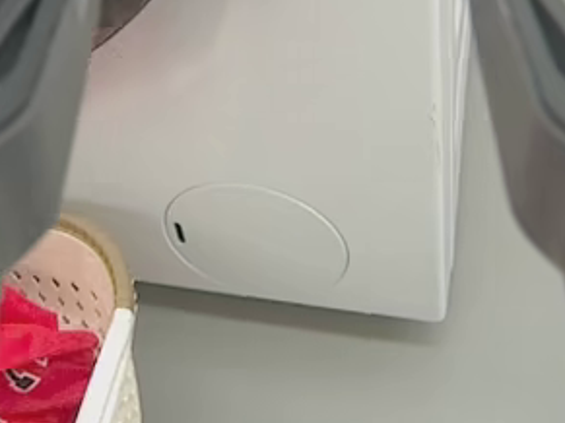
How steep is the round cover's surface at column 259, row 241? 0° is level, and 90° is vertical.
89°
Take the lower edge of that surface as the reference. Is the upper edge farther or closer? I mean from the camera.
Closer
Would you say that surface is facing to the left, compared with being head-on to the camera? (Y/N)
Y
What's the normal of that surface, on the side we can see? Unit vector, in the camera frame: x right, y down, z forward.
x=-0.18, y=0.78, z=-0.60
